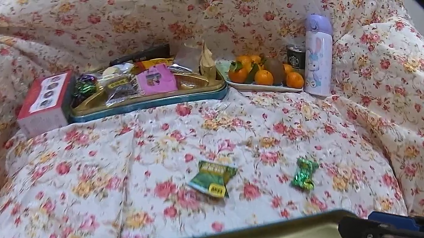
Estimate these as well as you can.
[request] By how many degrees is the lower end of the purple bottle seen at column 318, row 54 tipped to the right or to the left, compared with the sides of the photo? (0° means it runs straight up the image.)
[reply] 0°
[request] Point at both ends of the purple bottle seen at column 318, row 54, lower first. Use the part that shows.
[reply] column 317, row 96 and column 317, row 14
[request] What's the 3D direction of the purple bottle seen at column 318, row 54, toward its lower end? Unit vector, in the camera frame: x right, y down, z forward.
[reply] x=0.02, y=0.97, z=0.25
